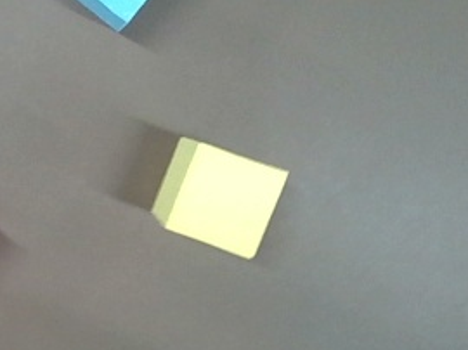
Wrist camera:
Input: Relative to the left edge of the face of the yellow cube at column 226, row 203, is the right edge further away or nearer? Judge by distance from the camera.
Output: Further away
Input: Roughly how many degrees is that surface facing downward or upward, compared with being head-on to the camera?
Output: 9° down
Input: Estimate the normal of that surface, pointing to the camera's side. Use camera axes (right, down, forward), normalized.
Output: (0.25, 0.11, -0.96)
